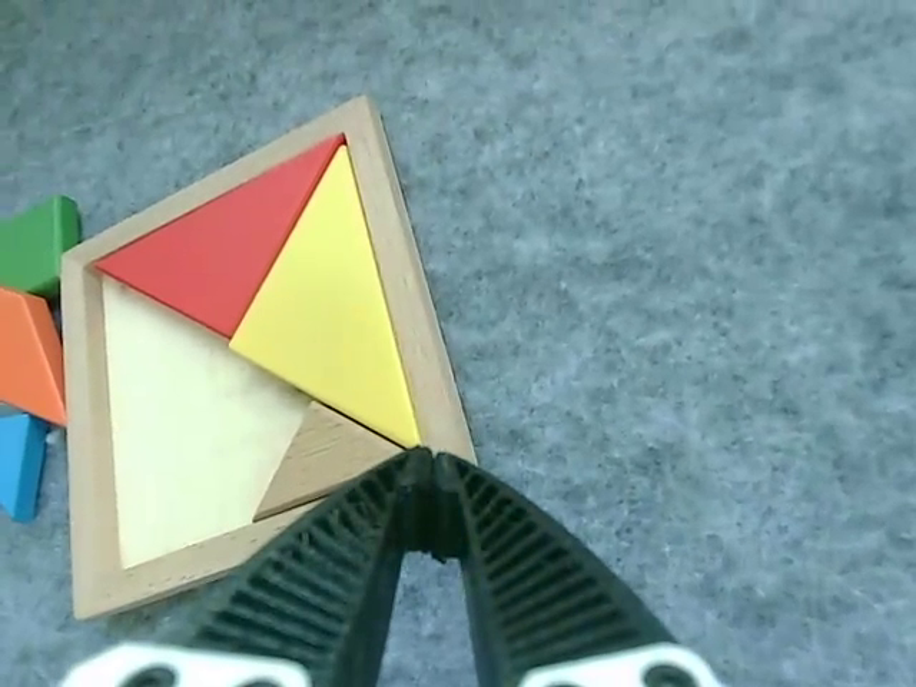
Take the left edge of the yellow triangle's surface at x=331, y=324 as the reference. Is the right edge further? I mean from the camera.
Nope.
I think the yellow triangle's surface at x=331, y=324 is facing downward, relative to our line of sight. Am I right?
Nope.
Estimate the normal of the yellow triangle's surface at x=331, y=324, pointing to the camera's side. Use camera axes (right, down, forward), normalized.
x=-0.36, y=-0.28, z=-0.89
